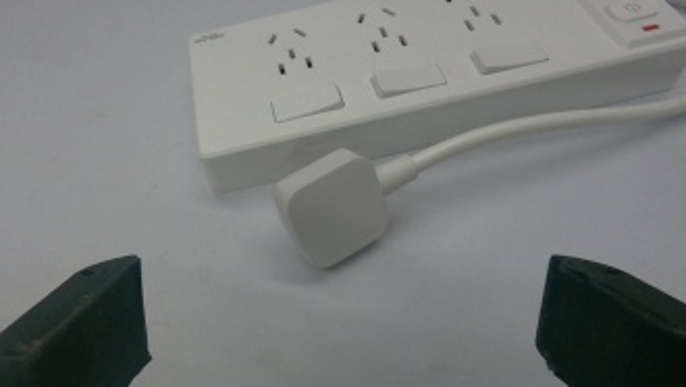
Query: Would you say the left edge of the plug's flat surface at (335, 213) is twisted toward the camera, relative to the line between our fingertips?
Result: yes
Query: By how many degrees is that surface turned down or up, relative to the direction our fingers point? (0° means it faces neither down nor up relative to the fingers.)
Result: down by 9 deg
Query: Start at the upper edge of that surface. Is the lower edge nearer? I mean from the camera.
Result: no
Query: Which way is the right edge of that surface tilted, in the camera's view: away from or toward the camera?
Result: away from the camera
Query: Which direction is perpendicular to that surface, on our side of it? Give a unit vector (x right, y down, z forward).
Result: x=0.43, y=0.33, z=-0.84
